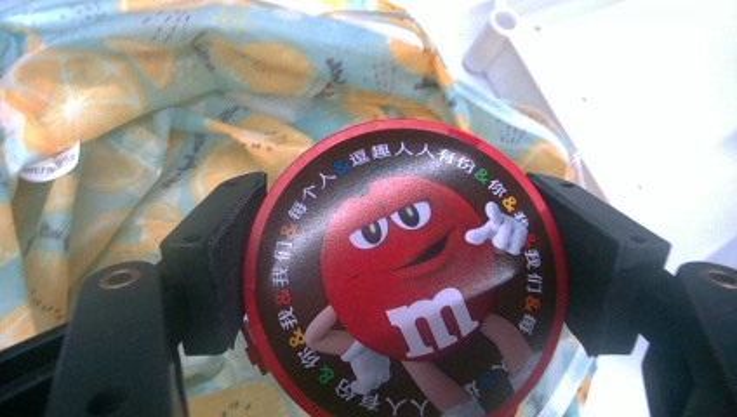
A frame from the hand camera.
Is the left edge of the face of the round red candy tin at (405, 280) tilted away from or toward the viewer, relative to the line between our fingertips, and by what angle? 2° toward
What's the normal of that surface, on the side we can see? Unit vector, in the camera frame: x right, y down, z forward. x=0.04, y=-0.10, z=-0.99
